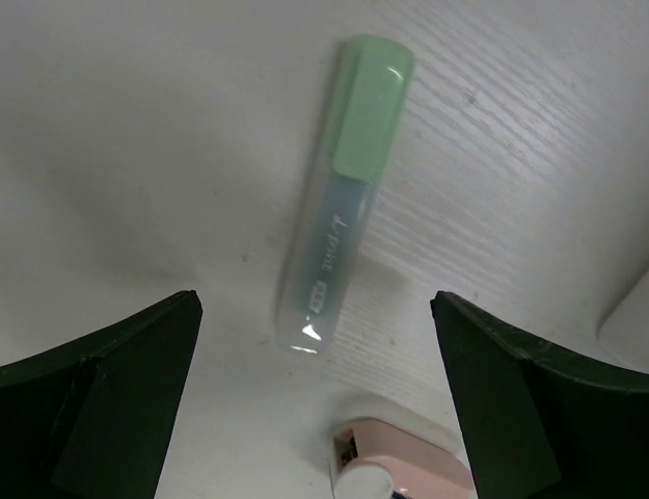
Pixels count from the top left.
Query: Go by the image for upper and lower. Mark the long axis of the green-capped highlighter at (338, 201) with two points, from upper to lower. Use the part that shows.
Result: (383, 38) and (297, 350)
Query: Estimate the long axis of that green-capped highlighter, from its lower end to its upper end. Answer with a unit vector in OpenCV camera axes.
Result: (0.25, -0.90, -0.35)
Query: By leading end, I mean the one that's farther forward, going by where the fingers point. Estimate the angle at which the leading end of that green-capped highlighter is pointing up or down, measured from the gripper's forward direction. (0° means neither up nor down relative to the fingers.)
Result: Up by 61°.
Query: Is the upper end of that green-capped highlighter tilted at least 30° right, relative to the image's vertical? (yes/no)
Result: No.
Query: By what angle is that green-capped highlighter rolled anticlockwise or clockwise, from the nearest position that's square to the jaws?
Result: Clockwise by 17°.
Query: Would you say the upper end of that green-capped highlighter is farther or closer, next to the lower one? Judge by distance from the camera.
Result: Closer.
